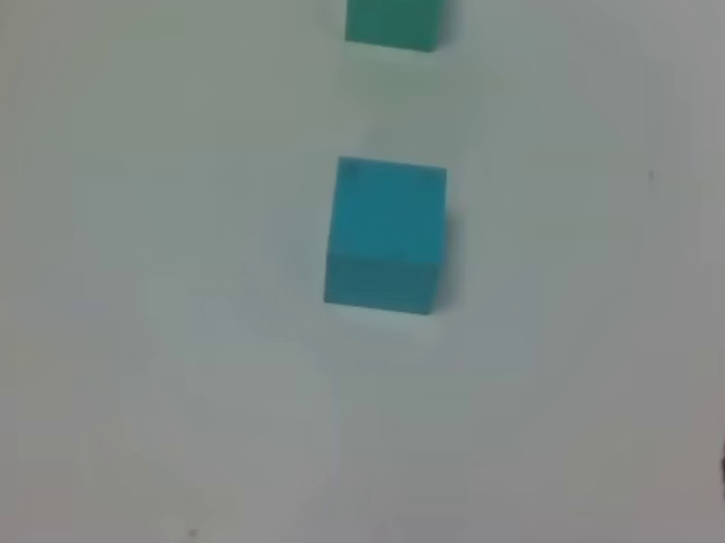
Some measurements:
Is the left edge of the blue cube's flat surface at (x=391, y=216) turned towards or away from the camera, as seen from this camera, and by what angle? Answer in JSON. {"direction": "towards", "degrees": 6}
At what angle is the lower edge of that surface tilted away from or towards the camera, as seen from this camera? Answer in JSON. {"direction": "towards", "degrees": 30}
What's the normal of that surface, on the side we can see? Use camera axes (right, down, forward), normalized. [0.06, -0.45, -0.89]
